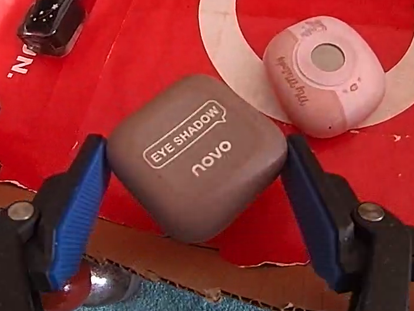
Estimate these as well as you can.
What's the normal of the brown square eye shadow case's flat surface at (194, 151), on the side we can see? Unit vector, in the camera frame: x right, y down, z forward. x=-0.01, y=-0.40, z=-0.92
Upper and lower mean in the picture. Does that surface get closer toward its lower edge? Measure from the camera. yes
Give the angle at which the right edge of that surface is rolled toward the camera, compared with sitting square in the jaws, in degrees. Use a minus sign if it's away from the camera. 3
